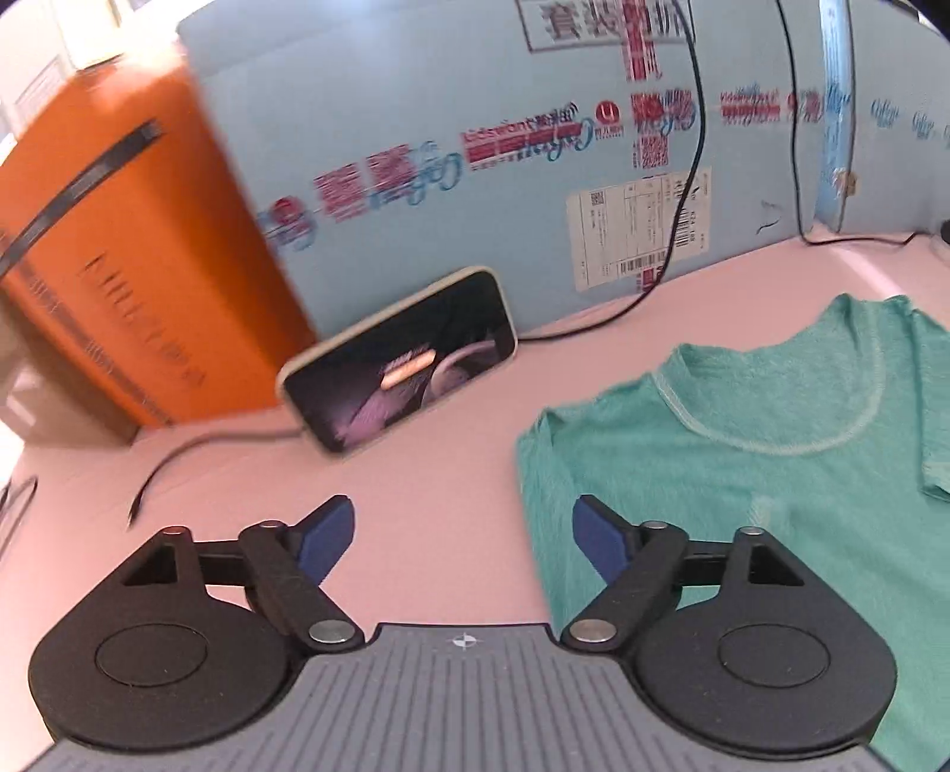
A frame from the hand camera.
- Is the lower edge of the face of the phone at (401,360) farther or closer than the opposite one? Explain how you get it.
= Normal (right, down, forward): [0.45, 0.42, -0.78]
Result: farther
